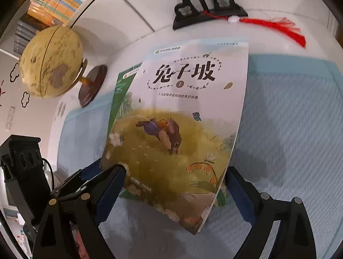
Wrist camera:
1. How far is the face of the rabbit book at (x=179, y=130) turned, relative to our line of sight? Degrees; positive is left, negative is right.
26
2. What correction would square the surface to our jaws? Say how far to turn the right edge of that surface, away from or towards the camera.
Turn it away from the camera by 27 deg.
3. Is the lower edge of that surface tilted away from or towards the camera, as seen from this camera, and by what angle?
Towards by 19 deg.
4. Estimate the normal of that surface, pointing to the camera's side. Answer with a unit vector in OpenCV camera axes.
(-0.47, -0.30, -0.83)
